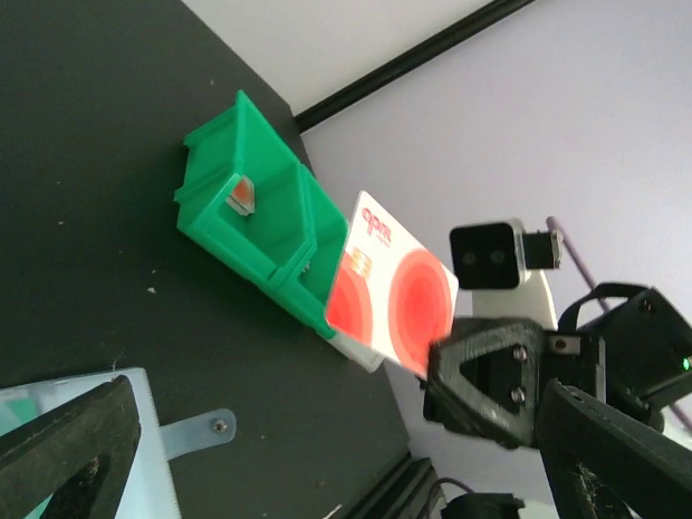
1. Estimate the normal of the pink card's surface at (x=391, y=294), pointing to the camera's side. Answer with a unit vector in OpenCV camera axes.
x=0.74, y=-0.06, z=-0.67
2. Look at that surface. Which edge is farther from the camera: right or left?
the right edge
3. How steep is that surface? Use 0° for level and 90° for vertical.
31°
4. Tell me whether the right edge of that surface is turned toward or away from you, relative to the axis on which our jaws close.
away from me
